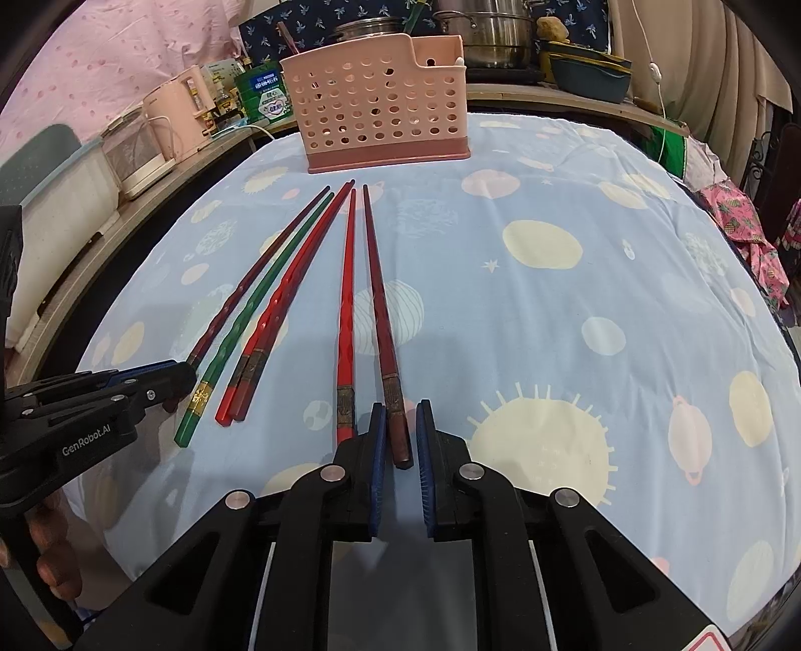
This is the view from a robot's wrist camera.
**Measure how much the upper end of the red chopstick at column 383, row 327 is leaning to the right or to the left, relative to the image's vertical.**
8 degrees to the left

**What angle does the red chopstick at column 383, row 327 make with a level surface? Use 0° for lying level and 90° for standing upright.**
1 degree

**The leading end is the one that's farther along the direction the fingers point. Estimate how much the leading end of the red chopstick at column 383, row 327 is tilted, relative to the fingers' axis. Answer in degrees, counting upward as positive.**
36

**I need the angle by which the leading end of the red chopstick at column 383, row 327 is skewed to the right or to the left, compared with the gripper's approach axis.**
10 degrees to the left

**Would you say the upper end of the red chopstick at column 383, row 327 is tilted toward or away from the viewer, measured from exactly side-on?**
away from the viewer

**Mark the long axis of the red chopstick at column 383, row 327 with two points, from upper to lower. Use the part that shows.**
column 364, row 185 and column 403, row 469

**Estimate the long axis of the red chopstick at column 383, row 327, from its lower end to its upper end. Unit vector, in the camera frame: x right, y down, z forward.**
x=-0.14, y=-0.75, z=0.65

